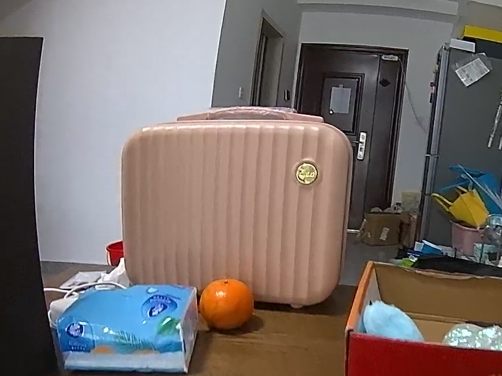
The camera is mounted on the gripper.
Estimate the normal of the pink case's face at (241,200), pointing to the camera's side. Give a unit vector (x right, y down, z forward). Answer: x=-0.26, y=0.08, z=-0.96
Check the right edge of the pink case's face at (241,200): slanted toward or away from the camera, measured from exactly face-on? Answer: toward
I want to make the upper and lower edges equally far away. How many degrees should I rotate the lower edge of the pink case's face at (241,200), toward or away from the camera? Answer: turn it toward the camera by 7 degrees
